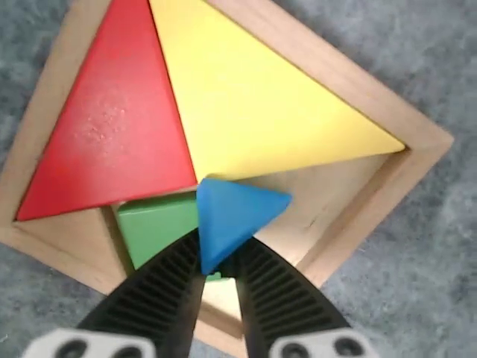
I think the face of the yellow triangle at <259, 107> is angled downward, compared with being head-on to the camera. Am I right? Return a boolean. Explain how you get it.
Normal (right, down, forward): x=-0.08, y=0.39, z=-0.92
Result: true

